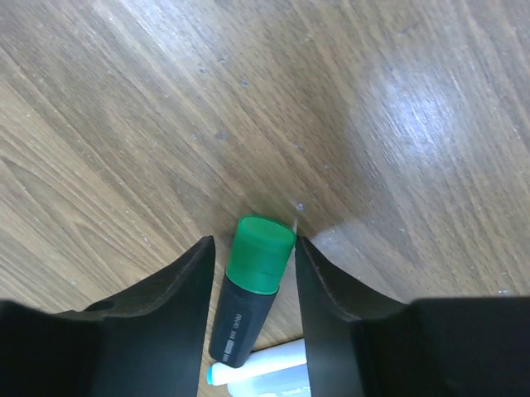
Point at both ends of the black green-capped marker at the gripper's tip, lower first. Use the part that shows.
(x=224, y=364) and (x=271, y=219)

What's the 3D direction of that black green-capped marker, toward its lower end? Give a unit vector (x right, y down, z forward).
[-0.26, 0.86, 0.43]

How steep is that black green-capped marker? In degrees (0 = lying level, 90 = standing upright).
6 degrees.

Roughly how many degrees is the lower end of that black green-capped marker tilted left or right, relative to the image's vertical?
18 degrees left.

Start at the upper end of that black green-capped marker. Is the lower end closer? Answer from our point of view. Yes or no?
No.

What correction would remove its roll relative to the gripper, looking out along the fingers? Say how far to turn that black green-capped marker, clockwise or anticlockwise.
Turn it 17 degrees anticlockwise.

